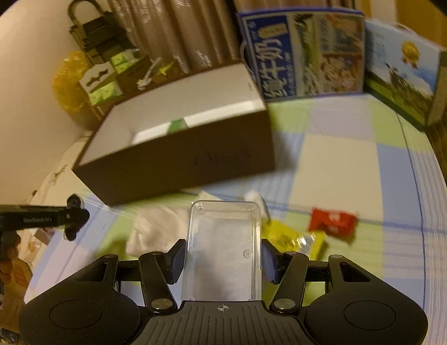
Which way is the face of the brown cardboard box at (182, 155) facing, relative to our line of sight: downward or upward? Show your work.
Normal (right, down, forward): (0.06, 0.73, -0.68)
Result: Down
